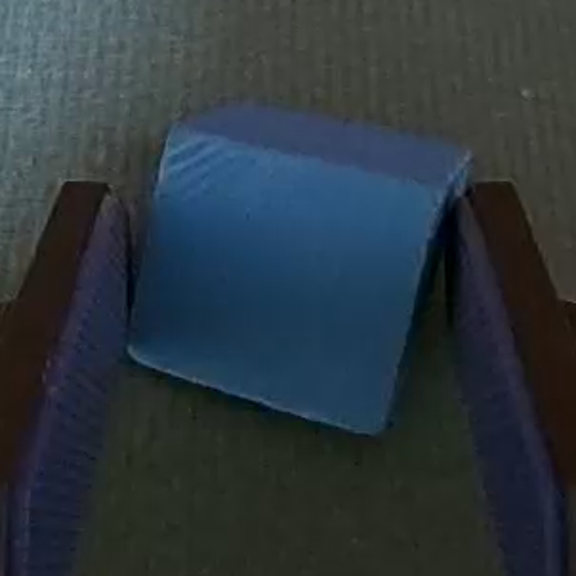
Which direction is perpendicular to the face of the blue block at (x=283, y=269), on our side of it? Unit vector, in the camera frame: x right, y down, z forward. (-0.22, 0.23, -0.95)
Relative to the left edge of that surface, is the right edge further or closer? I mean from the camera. Closer
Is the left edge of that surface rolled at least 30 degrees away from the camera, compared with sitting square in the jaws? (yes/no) No
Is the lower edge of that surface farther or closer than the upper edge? Farther
